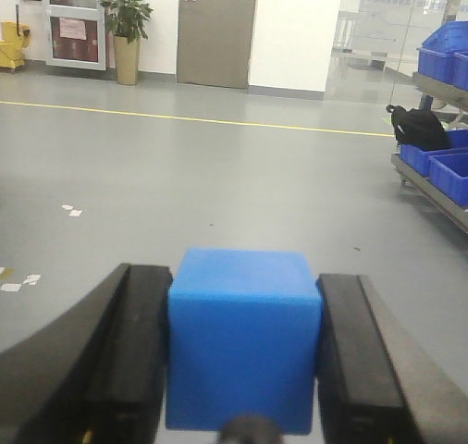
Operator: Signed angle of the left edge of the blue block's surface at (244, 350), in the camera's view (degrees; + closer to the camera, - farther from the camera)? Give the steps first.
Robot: Normal (right, down, forward): x=0.00, y=0.32, z=-0.95
Result: 1
